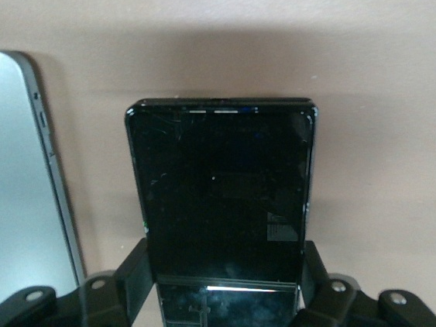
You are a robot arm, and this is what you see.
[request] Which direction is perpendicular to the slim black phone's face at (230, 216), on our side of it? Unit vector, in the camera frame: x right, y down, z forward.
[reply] x=-0.16, y=0.43, z=-0.89
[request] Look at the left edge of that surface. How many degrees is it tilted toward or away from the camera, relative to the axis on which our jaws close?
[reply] away from the camera by 4 deg
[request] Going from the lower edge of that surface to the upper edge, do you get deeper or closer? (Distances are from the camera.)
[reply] closer
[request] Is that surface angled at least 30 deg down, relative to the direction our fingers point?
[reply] no
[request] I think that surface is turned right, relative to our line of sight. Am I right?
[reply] no
